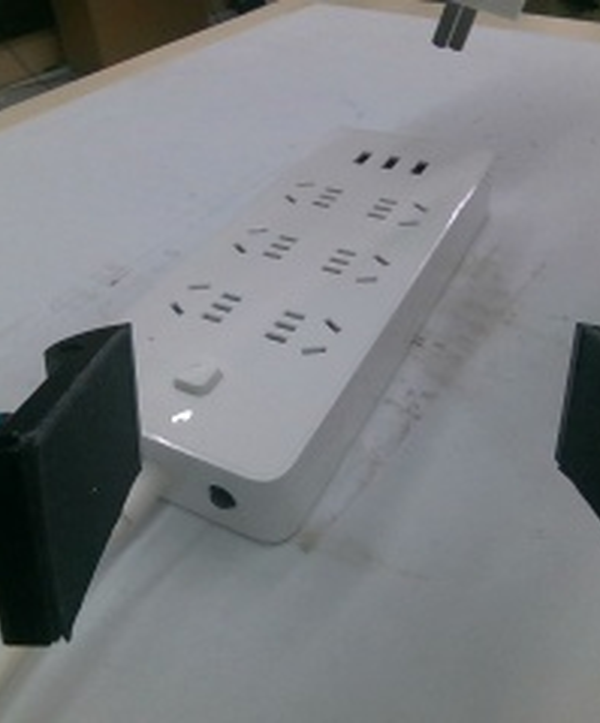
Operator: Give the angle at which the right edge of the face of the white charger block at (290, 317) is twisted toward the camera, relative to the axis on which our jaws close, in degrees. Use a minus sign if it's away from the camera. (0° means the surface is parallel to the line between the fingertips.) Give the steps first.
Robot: Normal (right, down, forward): x=-0.05, y=-0.74, z=-0.67
Line between the fingertips: x=1.00, y=0.00, z=0.01
Result: 3
